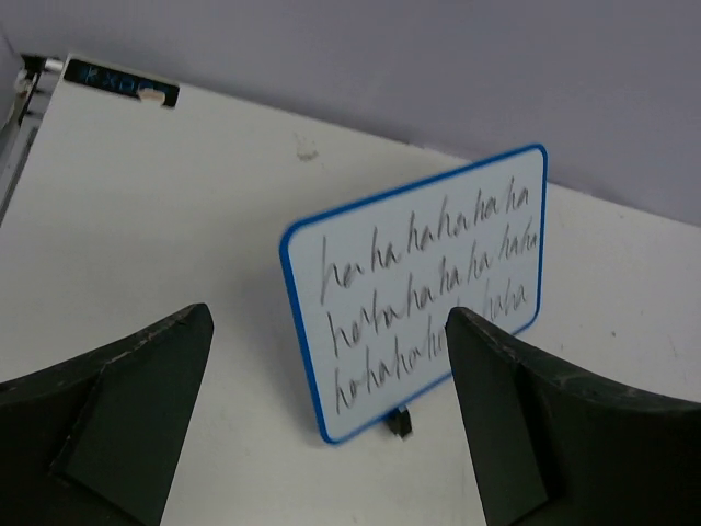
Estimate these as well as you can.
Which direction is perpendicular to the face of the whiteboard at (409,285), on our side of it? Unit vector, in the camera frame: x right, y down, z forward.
(0.56, 0.27, -0.78)
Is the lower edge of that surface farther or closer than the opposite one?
farther
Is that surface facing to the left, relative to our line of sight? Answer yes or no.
no
